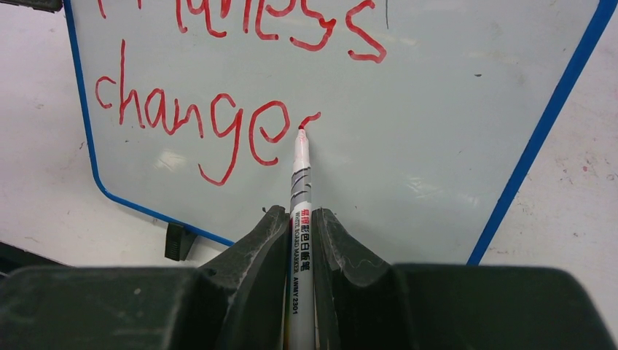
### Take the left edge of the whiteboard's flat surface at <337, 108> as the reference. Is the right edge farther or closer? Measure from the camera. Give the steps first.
Normal (right, down, forward): x=-0.33, y=0.38, z=-0.87
Result: Closer.

